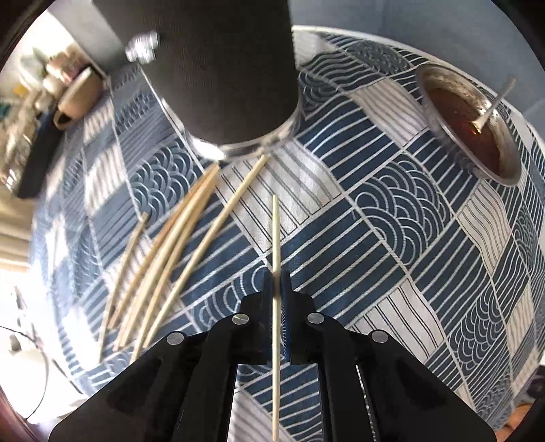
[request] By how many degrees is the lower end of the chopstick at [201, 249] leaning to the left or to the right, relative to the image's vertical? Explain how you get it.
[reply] Ends: lower [145, 347]; upper [267, 154]
Result: 32 degrees left
